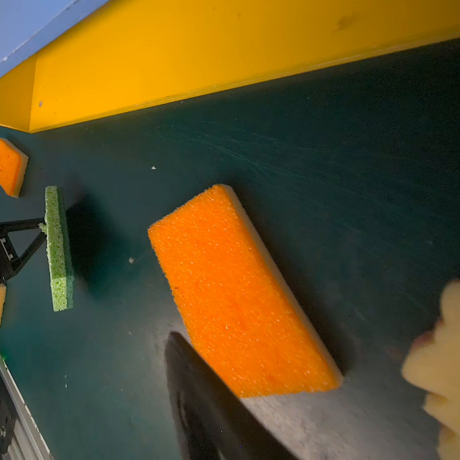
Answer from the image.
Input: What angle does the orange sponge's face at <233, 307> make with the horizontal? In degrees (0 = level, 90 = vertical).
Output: 0°
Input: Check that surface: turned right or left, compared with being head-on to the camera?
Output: left
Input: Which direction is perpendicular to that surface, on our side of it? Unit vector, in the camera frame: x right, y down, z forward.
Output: (-0.41, -0.01, -0.91)
